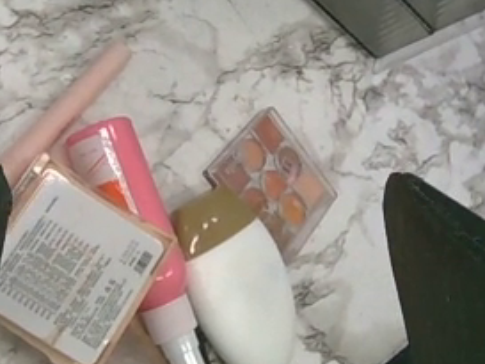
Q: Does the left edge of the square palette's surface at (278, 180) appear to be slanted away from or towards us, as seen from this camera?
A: Towards
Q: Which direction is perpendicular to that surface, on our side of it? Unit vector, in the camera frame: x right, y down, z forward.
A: [0.59, -0.33, -0.73]
